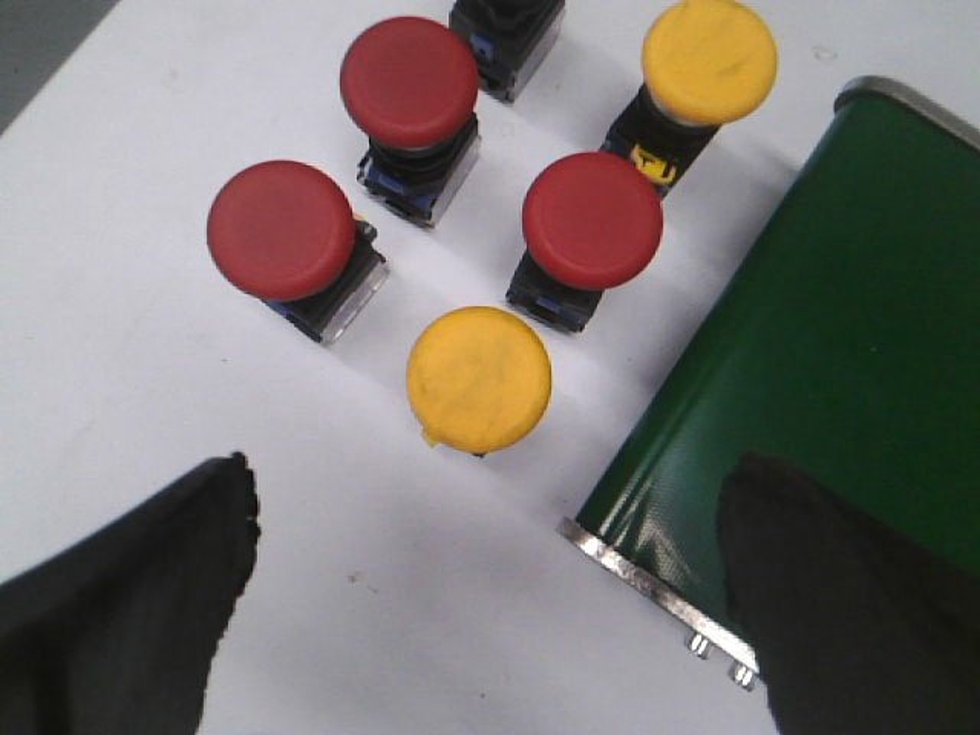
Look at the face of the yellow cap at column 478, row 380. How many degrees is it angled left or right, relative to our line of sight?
right by 1°
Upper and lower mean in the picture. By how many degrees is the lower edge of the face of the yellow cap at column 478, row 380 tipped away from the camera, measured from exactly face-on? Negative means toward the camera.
-5
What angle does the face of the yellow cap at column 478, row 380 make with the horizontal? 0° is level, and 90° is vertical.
1°
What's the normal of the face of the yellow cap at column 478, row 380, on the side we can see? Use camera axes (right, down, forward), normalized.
x=0.03, y=-0.10, z=-0.99
